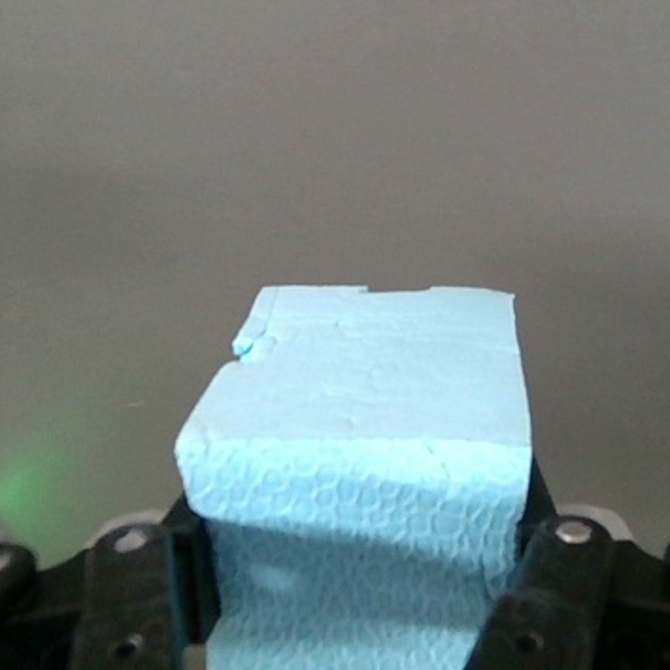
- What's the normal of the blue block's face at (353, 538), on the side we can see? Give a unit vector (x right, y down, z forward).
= (-0.14, 0.45, -0.88)
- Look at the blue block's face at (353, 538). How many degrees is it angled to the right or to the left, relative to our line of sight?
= Left by 8°.
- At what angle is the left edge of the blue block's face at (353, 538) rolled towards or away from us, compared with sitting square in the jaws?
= Away by 2°.
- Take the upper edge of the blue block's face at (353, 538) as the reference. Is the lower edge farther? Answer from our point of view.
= Yes.
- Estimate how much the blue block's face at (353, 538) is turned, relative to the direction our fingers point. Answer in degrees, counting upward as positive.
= -13
